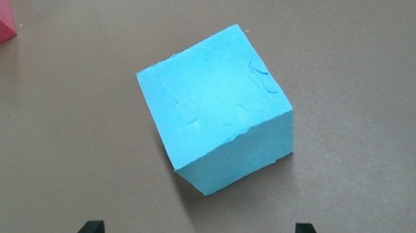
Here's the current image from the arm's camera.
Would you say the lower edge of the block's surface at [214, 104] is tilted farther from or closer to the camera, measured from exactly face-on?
closer

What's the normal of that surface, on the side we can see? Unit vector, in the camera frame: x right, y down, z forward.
[-0.23, -0.39, -0.89]

